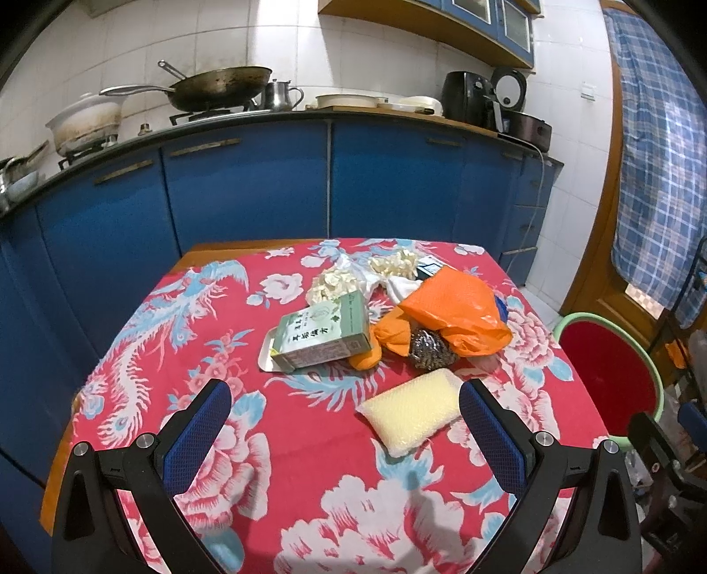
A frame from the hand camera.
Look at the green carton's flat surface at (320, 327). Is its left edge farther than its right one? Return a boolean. True
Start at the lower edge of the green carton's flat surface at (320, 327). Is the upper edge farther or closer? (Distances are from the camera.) Farther.
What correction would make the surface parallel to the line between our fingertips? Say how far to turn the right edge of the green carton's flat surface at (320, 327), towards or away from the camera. Turn it 21° away from the camera.
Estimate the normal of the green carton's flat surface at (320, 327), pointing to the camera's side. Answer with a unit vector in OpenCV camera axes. x=-0.34, y=-0.75, z=-0.56
